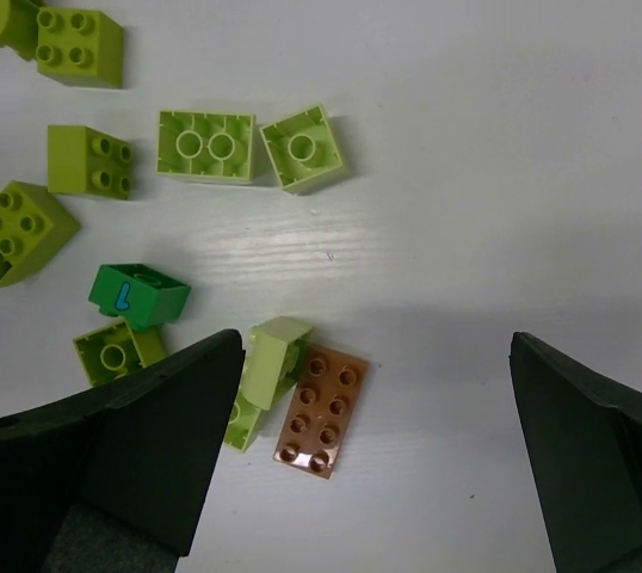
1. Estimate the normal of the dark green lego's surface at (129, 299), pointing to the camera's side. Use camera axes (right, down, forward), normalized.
(-0.22, 0.07, -0.97)
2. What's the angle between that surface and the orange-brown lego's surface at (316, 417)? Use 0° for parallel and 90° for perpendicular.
1°
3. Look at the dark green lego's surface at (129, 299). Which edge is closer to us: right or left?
The right edge
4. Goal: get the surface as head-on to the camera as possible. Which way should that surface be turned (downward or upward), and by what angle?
Turn it 6° upward
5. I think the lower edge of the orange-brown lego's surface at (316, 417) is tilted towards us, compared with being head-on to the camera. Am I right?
No
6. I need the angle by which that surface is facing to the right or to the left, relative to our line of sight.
12° to the left
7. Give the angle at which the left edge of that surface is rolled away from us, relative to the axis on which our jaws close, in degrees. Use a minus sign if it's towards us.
2
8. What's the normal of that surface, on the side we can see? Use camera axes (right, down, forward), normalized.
(-0.20, 0.07, -0.98)
